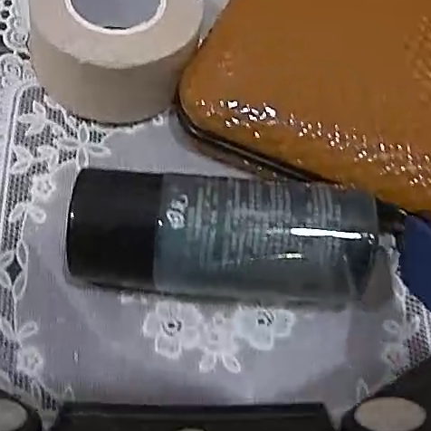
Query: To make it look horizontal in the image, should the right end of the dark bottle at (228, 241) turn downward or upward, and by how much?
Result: Turn it upward by 4°.
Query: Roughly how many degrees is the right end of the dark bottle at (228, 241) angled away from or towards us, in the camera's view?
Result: Away from us by 2°.
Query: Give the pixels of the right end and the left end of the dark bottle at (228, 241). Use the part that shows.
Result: (392, 250) and (65, 225)
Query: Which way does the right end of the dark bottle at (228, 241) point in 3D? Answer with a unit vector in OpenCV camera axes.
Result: x=1.00, y=0.08, z=0.01
